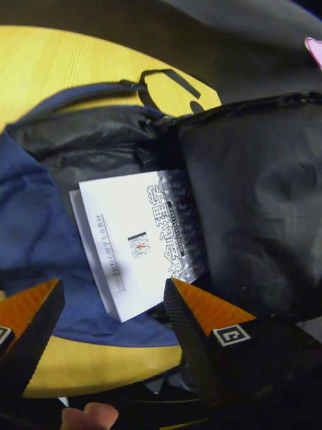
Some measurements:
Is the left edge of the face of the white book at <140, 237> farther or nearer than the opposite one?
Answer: nearer
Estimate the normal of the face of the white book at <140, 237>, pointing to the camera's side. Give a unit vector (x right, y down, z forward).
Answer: x=0.64, y=-0.07, z=-0.76
